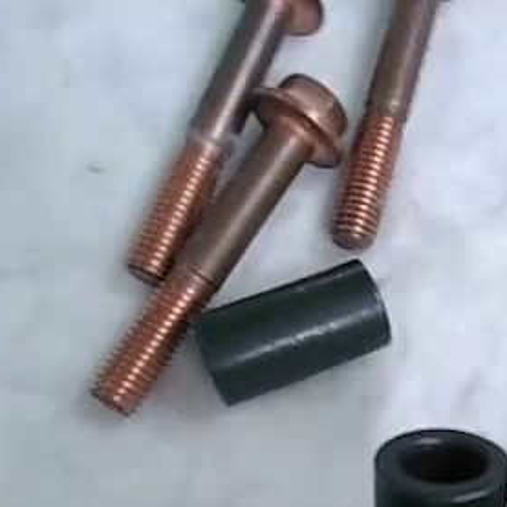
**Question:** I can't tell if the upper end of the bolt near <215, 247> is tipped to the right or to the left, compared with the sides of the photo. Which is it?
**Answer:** right

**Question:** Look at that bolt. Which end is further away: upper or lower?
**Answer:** upper

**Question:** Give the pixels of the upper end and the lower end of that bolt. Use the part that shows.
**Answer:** <323, 87> and <108, 405>

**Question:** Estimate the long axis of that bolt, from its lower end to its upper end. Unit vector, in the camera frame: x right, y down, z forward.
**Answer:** (0.54, -0.80, 0.26)

